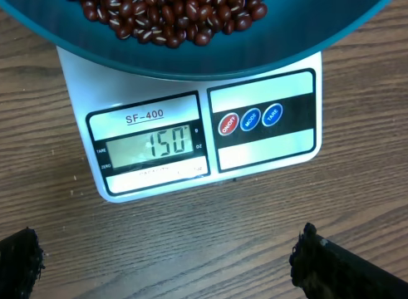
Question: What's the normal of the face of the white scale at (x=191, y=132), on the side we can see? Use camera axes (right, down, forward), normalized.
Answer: [0.20, 0.30, -0.93]

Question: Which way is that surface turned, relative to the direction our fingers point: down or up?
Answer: up

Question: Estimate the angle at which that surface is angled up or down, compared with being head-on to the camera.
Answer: down by 14 degrees

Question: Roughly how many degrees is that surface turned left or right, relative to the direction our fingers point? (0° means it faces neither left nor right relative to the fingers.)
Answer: right by 6 degrees

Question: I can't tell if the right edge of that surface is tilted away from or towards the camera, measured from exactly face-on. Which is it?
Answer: away

